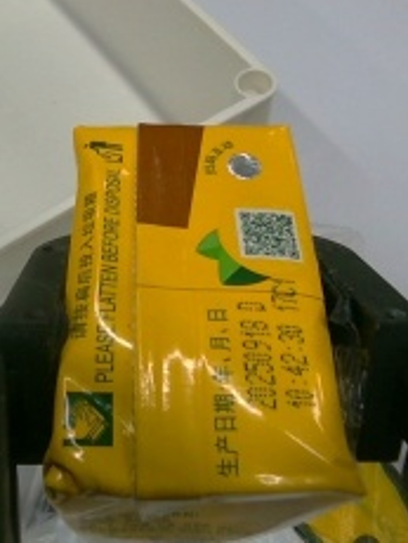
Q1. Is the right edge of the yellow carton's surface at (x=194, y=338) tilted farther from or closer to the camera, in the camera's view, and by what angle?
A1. 4 degrees farther

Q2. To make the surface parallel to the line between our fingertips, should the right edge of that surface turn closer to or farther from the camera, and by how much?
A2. 0 degrees

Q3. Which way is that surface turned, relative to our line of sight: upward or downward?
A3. Up

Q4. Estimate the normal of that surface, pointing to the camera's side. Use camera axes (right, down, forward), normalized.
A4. x=0.08, y=-0.45, z=-0.89

